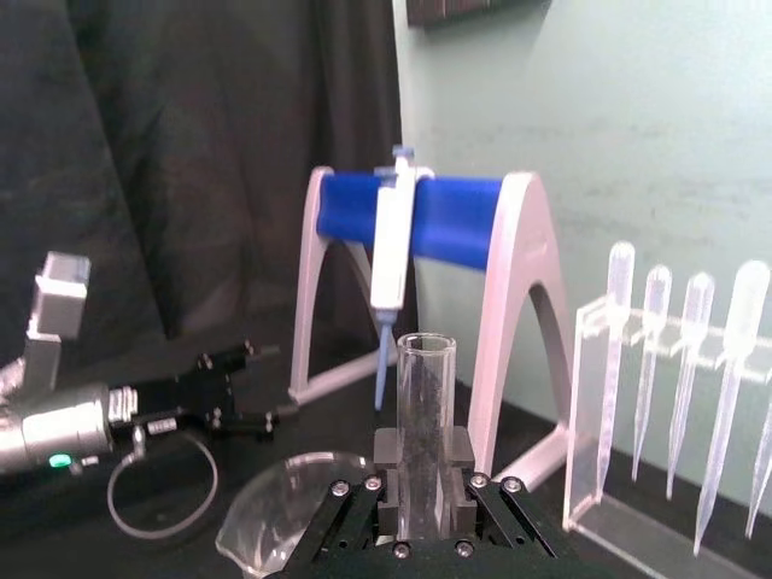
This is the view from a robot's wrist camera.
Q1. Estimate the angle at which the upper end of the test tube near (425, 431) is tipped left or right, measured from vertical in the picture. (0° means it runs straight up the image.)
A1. 3 degrees right

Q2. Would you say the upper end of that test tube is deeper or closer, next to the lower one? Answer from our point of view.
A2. closer

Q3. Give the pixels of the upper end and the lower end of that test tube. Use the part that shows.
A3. (429, 333) and (420, 541)

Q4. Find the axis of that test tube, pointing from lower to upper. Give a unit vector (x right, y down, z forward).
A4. x=0.03, y=-0.99, z=-0.14

